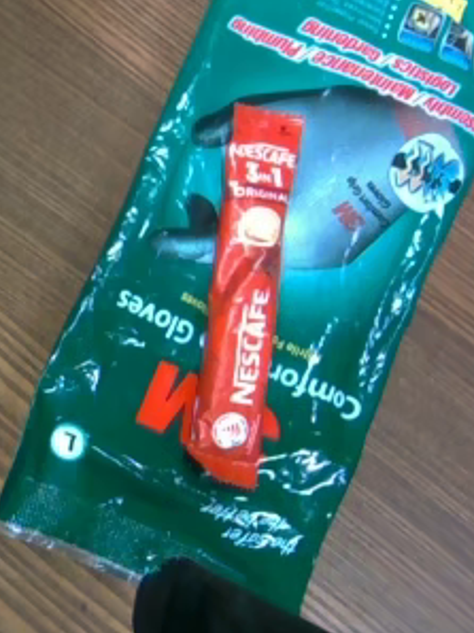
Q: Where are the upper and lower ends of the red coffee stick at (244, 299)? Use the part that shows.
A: (266, 103) and (222, 484)
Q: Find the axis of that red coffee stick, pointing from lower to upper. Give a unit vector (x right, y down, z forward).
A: [0.09, -0.98, 0.17]
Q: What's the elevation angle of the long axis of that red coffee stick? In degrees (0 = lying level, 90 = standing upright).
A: 1 deg
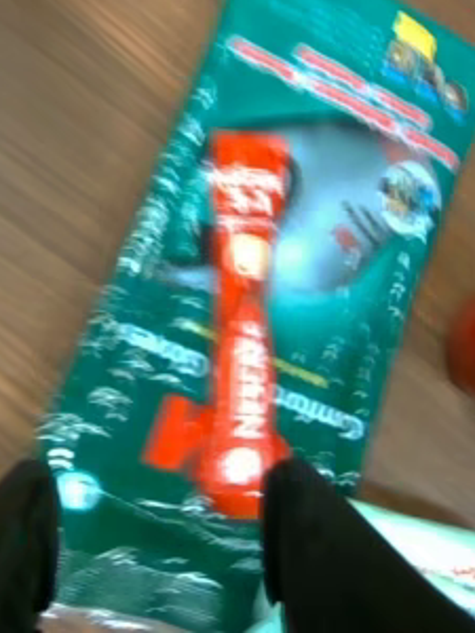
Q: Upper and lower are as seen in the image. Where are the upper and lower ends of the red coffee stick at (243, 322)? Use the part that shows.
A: (247, 134) and (238, 518)
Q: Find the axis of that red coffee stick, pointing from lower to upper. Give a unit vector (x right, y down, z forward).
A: [0.03, -1.00, 0.02]
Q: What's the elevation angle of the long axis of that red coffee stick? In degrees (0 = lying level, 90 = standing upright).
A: 1 deg
